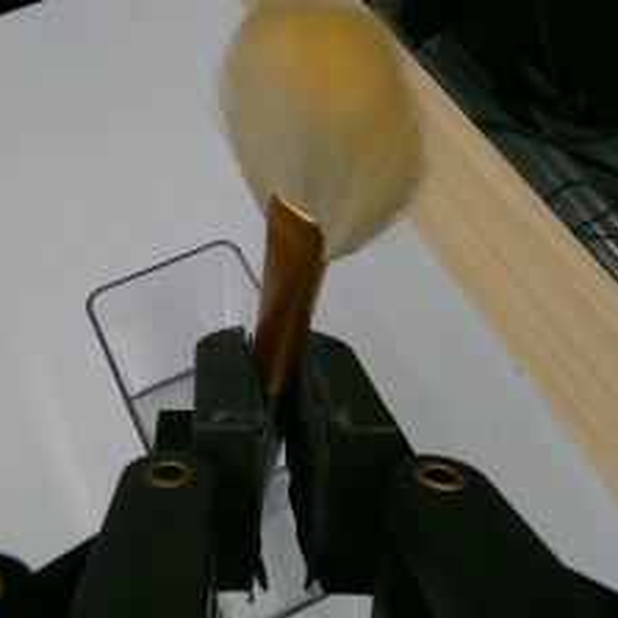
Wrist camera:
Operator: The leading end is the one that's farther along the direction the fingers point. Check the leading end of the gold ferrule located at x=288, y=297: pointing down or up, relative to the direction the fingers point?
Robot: Down.
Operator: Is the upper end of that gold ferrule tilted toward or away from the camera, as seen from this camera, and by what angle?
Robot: 36 deg toward.
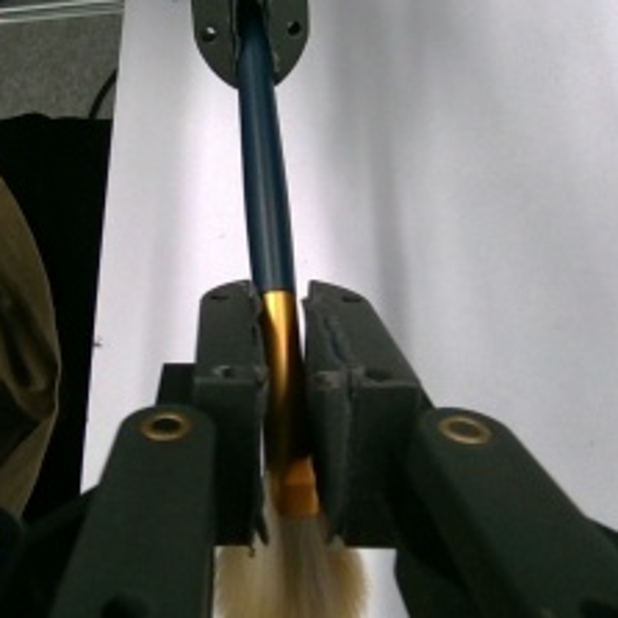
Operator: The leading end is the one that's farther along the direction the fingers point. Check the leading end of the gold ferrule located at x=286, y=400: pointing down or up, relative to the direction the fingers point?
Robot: Up.
